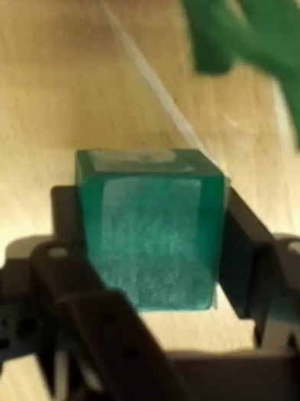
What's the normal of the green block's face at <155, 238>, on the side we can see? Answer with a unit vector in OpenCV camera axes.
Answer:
(0.19, 0.19, -0.96)
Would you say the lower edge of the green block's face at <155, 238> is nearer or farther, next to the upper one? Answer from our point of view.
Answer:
Farther
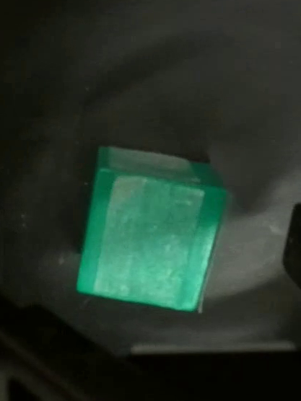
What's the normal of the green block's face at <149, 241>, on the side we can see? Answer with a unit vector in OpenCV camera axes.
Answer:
(0.08, 0.25, -0.96)
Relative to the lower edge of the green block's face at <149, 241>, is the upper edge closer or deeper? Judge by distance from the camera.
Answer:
Closer
